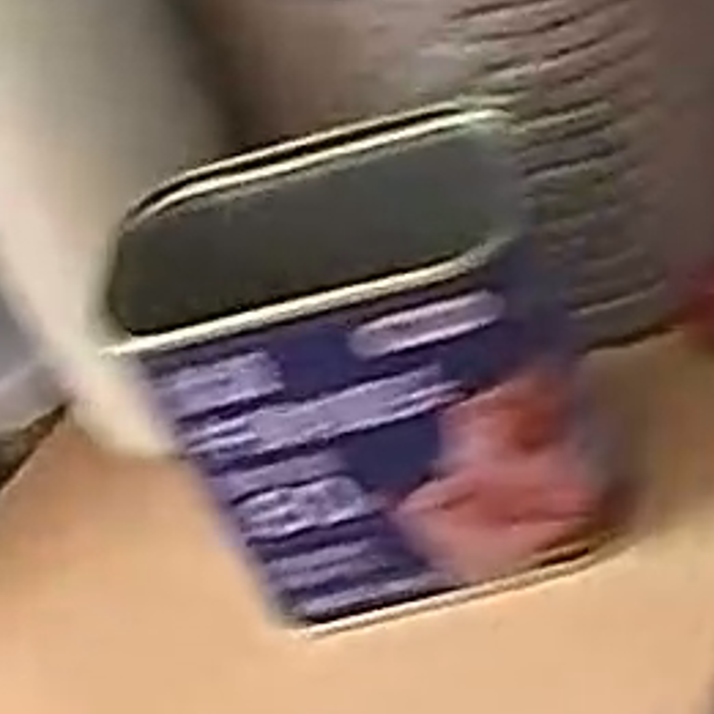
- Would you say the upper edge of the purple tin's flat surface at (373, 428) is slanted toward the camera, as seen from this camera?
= yep
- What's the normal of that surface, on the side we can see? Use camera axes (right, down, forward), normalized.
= x=-0.05, y=0.68, z=-0.73
